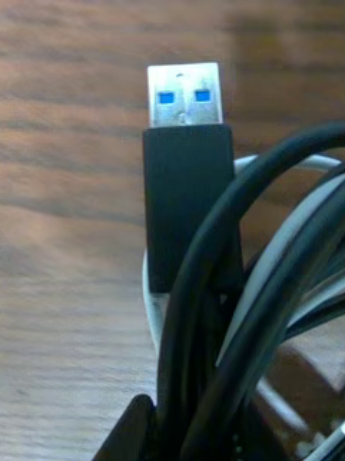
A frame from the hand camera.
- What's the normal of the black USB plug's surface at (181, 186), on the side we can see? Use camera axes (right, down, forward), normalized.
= [-0.06, -0.19, -0.98]
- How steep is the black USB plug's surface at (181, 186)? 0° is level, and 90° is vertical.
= 12 deg
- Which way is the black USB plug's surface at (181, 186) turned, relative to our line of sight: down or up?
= Up
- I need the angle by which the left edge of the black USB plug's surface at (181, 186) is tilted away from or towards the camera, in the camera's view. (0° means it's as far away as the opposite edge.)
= Away by 2 deg
